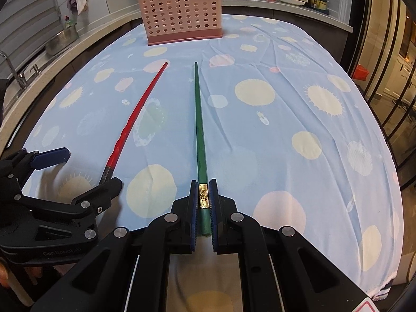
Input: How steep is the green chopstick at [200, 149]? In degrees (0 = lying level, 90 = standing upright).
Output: 1 degree
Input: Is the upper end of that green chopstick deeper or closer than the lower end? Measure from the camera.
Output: deeper
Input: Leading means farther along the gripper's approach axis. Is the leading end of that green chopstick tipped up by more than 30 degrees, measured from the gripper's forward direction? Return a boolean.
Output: true
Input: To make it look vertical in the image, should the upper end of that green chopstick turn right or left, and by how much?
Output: turn it 3 degrees right
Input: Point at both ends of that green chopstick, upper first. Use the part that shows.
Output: [195, 62] and [206, 236]
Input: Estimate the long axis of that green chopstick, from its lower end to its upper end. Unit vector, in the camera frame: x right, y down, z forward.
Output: x=-0.07, y=-0.85, z=0.52
